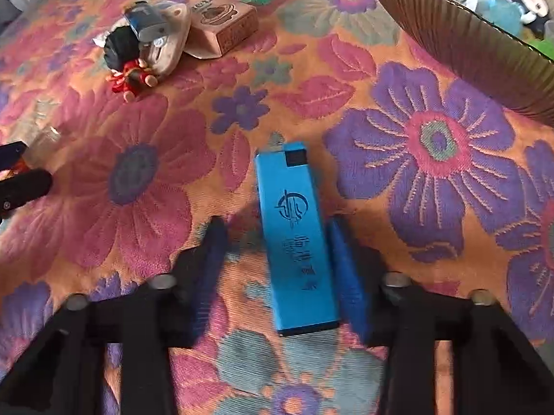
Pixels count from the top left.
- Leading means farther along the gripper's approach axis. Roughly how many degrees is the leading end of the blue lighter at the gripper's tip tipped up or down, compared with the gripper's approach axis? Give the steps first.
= Ends: upper x=281, y=144; lower x=309, y=332
Axis, lower to upper (right, down, forward): (-0.12, -0.91, 0.41)
Fingers: (-0.01, -0.45, 0.89)
Result: 39 deg up.
